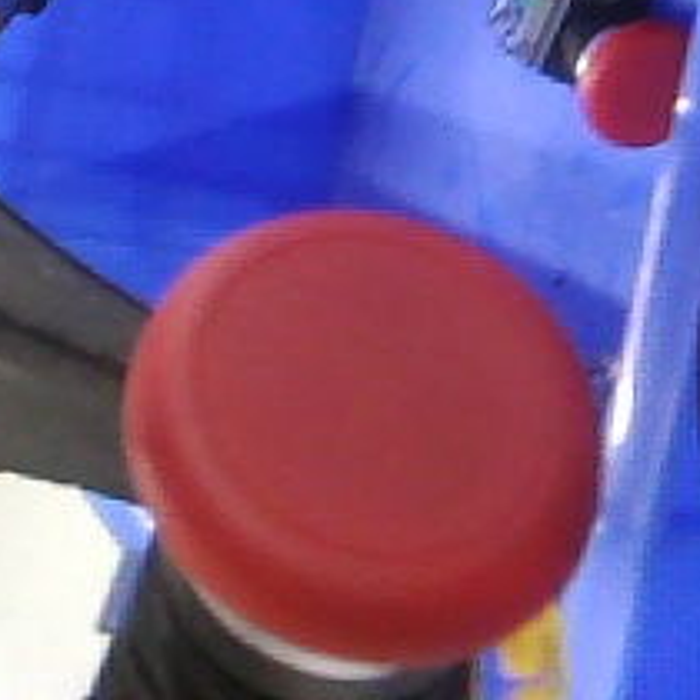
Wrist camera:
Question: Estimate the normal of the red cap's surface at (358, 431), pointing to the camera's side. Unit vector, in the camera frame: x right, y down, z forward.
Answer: x=0.16, y=-0.51, z=-0.85

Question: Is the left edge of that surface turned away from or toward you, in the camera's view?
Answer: Toward me.

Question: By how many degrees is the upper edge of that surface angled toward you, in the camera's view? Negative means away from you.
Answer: -28

